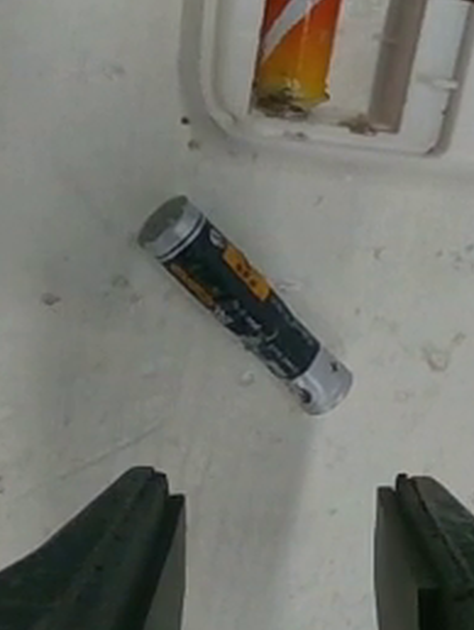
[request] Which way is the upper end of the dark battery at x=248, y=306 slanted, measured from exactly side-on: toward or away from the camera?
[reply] Toward
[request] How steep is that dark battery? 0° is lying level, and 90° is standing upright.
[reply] 1°
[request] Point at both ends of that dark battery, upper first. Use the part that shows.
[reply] x=156, y=210 and x=339, y=401
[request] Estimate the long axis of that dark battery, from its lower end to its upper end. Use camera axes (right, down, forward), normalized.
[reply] [-0.65, -0.67, -0.38]
